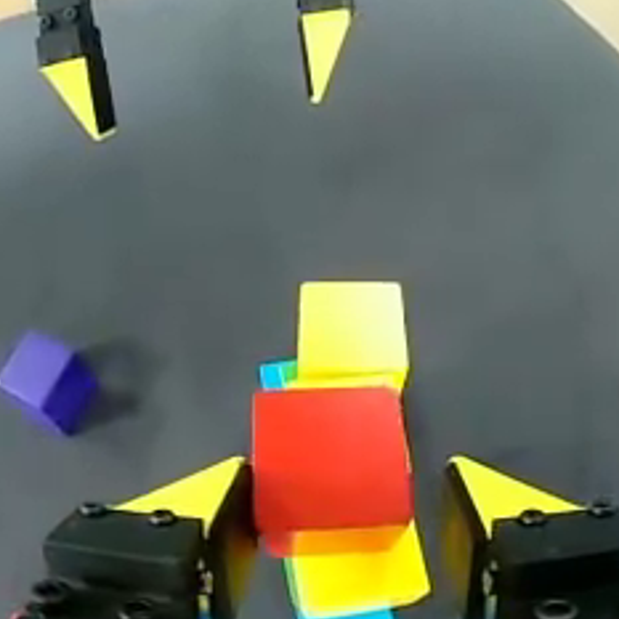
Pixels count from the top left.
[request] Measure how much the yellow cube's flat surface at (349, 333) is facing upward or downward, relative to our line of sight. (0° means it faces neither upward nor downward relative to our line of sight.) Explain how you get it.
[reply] Normal (right, down, forward): (-0.06, -0.55, -0.83)
Result: 31 deg upward.
